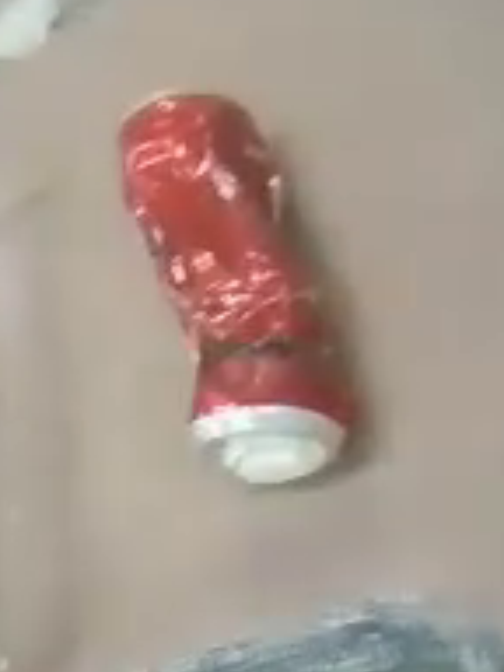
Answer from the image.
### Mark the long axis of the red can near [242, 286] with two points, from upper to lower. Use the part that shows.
[169, 94] and [300, 483]

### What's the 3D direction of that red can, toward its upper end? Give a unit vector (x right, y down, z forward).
(-0.23, -0.82, 0.52)

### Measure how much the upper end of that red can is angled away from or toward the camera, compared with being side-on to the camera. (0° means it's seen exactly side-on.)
34° away

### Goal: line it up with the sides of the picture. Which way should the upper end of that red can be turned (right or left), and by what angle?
turn it 19° right

